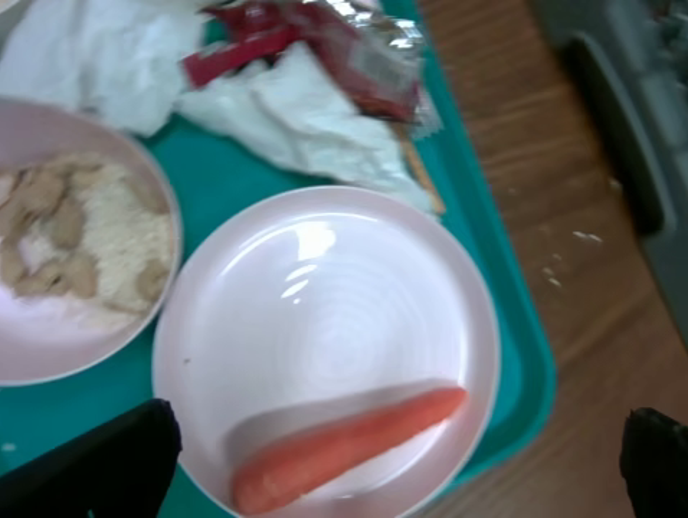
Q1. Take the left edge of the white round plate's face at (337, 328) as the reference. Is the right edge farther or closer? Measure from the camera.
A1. Farther

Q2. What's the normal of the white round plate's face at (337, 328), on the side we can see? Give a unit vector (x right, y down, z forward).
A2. [0.18, -0.09, -0.98]

